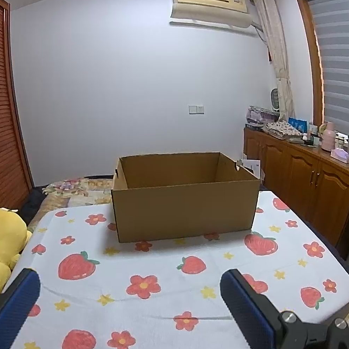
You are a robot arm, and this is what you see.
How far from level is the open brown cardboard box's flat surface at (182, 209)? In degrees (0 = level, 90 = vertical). 88°.
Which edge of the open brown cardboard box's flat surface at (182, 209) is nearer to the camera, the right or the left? Left.
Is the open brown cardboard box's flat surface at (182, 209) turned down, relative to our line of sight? Yes.
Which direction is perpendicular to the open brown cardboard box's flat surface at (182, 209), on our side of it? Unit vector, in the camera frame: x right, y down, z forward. [0.19, 0.36, -0.92]
